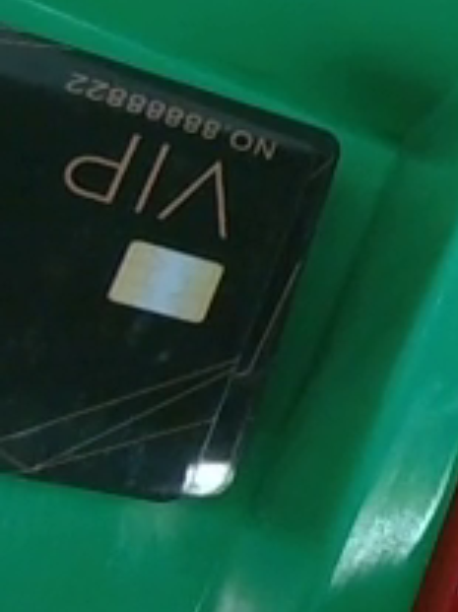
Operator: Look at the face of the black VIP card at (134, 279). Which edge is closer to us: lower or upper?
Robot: Lower.
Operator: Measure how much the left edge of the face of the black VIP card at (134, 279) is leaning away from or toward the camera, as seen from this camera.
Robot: Toward by 2°.
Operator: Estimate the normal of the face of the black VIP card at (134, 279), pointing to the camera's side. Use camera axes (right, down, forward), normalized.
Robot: x=0.09, y=-0.13, z=-0.99
